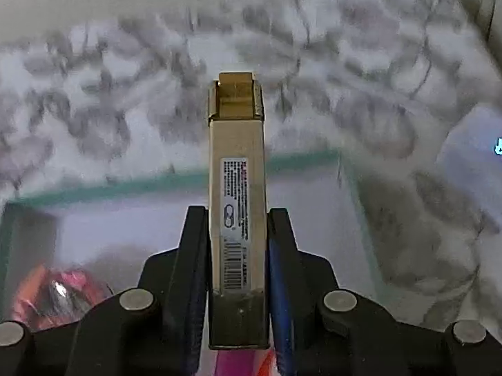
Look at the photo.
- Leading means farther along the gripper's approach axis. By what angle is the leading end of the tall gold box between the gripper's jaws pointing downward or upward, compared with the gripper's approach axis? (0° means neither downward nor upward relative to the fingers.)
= 50° up
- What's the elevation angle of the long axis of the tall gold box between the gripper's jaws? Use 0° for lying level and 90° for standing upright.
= 13°
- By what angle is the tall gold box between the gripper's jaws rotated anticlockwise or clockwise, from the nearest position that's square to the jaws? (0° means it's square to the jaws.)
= 2° clockwise
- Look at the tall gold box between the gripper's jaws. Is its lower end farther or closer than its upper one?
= Closer
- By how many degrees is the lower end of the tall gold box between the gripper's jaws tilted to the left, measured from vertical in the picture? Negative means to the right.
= 1
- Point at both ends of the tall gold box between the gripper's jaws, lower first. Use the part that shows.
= (235, 350) and (241, 71)
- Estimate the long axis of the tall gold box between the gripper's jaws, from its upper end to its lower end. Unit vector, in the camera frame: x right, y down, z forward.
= (-0.01, 0.97, -0.24)
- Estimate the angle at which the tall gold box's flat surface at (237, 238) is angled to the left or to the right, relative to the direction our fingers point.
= 4° left
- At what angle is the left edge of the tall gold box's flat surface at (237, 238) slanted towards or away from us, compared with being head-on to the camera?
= 2° away
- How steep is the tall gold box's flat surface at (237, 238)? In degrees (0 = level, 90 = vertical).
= 16°
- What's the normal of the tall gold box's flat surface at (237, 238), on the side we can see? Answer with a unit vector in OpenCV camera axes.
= (-0.01, -0.21, -0.98)
